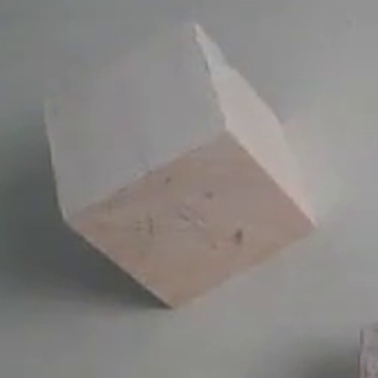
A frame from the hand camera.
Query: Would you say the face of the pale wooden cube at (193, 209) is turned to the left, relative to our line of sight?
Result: No.
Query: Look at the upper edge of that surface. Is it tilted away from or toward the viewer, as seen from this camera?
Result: Toward.
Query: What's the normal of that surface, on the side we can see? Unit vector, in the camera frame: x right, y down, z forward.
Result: x=0.18, y=0.68, z=-0.71
